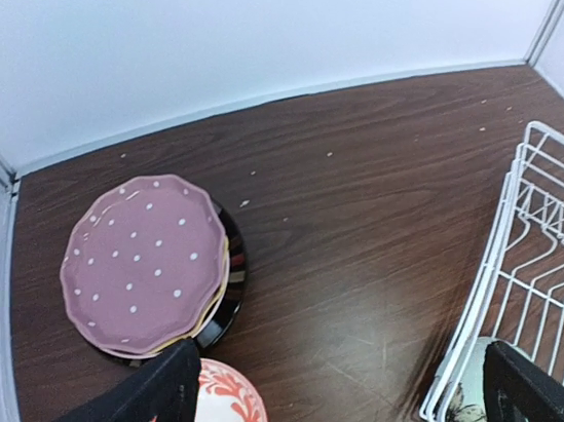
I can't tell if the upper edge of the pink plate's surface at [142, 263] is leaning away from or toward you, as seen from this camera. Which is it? away from me
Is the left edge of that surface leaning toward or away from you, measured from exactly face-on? away from me
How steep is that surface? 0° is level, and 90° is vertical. 6°
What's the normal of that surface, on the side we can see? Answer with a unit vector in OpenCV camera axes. [-0.13, -0.51, -0.85]
